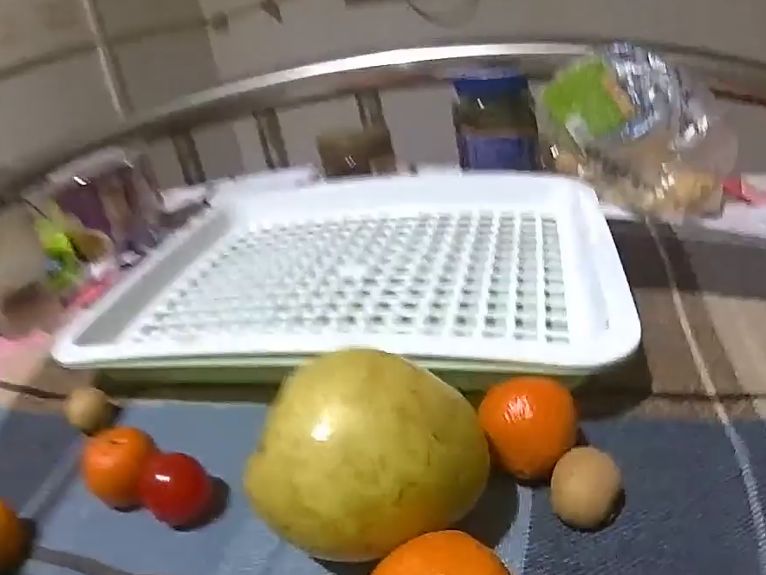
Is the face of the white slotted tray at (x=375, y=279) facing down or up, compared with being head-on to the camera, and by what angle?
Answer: up by 64 degrees
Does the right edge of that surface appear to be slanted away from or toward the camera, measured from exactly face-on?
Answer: toward the camera
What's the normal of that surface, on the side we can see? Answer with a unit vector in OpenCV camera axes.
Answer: (-0.15, -0.88, -0.45)
